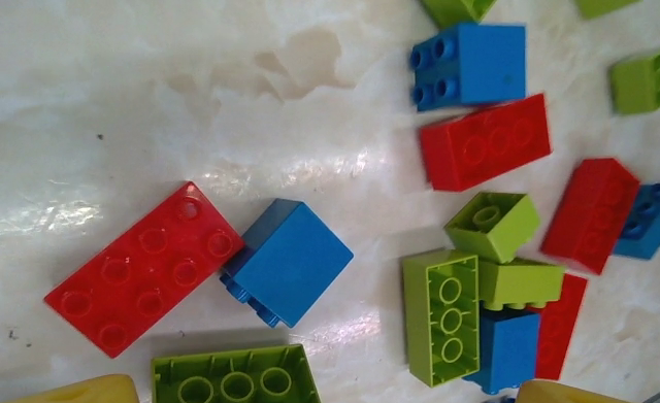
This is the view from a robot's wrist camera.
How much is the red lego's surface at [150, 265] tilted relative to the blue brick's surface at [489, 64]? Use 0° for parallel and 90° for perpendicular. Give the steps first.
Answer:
Normal (right, down, forward): [0.39, -0.04, -0.92]
Other normal: [0.41, 0.06, -0.91]
Result: 6°
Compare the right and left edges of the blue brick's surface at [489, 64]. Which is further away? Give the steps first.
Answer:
Normal (right, down, forward): [0.41, 0.06, -0.91]
Result: right
